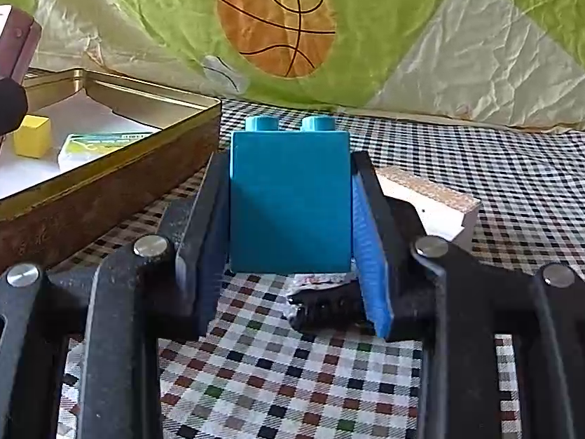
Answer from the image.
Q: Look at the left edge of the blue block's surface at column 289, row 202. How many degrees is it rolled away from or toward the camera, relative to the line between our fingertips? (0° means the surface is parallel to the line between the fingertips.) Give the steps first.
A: Normal (right, down, forward): [-0.02, 0.14, -0.99]
Line between the fingertips: [1.00, 0.00, 0.02]
Result: 2° away
